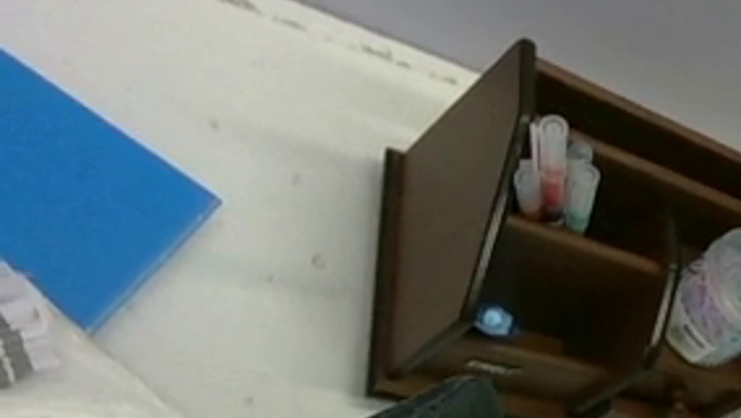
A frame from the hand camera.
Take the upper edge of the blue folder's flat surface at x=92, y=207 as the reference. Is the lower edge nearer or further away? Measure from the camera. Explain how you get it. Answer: Normal (right, down, forward): x=0.36, y=-0.49, z=-0.80
Result: Nearer
